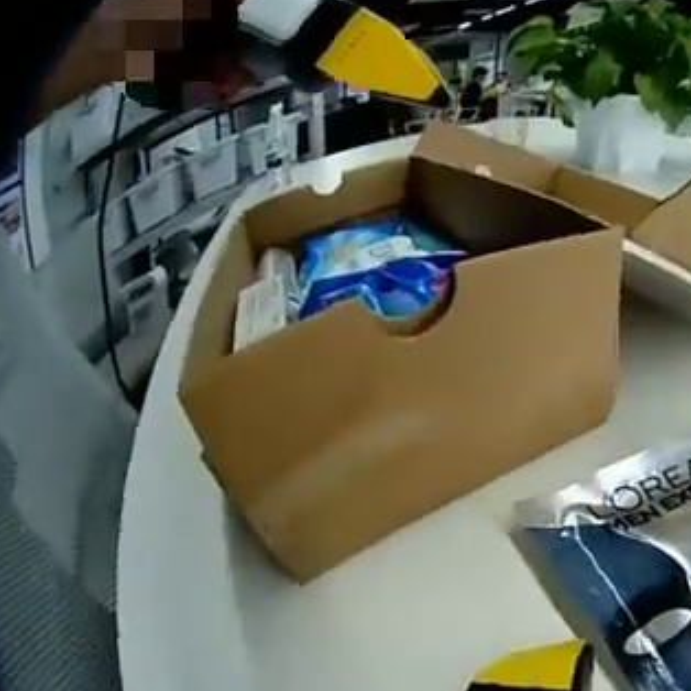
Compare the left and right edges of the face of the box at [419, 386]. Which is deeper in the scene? the right edge
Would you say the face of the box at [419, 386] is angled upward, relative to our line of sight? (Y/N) N
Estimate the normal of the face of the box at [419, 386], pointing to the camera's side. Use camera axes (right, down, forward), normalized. x=0.17, y=0.42, z=-0.89
